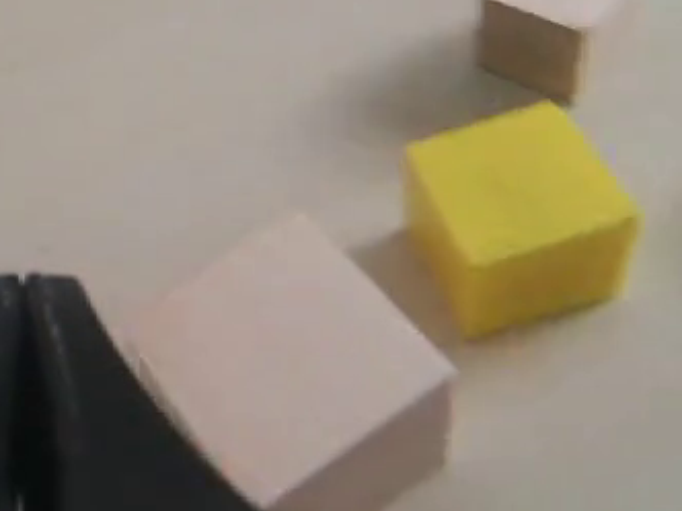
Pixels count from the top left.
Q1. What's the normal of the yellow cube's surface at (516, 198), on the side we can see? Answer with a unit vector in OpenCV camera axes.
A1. (-0.08, -0.54, -0.84)

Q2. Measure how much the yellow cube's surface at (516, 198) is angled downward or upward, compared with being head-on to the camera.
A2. 36 degrees upward

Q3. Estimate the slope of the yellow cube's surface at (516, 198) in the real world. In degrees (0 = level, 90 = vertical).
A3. 2 degrees

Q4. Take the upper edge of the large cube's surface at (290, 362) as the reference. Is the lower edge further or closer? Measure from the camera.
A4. closer

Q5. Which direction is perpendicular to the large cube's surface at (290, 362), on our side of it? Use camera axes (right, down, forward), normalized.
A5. (-0.05, -0.53, -0.85)

